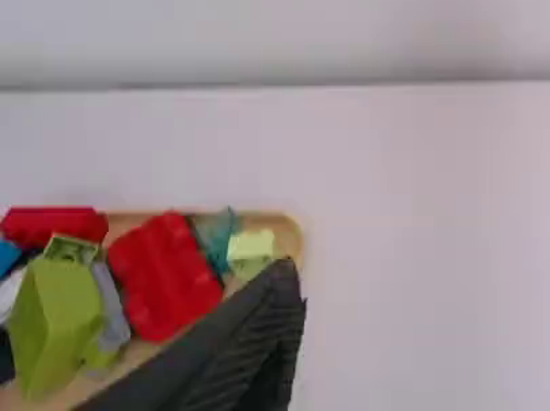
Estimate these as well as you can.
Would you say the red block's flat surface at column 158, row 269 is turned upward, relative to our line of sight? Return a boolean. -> True
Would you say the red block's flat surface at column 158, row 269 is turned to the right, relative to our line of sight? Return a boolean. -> False
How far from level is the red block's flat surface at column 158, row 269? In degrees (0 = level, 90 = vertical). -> 3°.
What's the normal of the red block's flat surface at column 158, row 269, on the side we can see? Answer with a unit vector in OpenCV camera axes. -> x=-0.27, y=-0.51, z=-0.82
